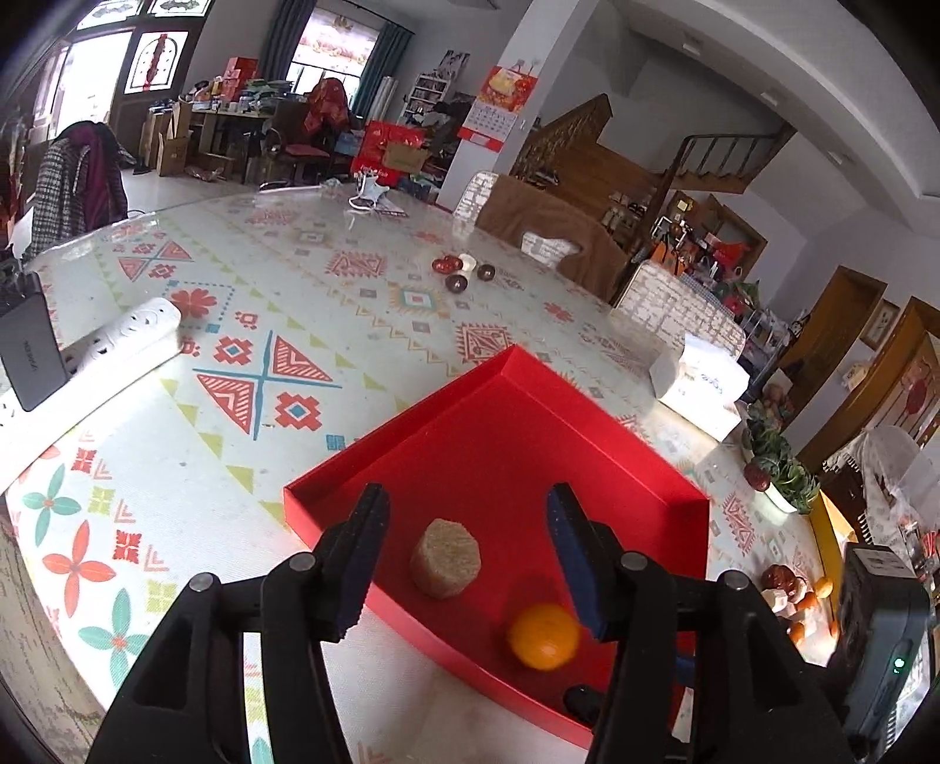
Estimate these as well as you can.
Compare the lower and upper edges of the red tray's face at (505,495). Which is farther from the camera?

Upper

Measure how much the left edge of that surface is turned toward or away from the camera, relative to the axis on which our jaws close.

21 deg toward

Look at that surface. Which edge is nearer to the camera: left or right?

Left

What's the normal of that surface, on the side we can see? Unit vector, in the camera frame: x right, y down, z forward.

x=0.37, y=-0.73, z=-0.58

